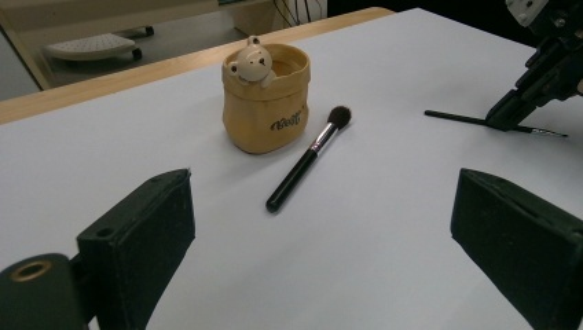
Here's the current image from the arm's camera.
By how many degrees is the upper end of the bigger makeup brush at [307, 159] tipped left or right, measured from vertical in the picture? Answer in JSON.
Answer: {"direction": "right", "degrees": 37}
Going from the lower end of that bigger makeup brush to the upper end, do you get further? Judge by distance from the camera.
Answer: yes
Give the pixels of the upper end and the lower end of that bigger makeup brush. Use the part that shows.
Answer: [347, 107] and [268, 211]
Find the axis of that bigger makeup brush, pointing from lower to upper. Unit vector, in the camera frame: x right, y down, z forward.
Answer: x=0.50, y=-0.62, z=0.61
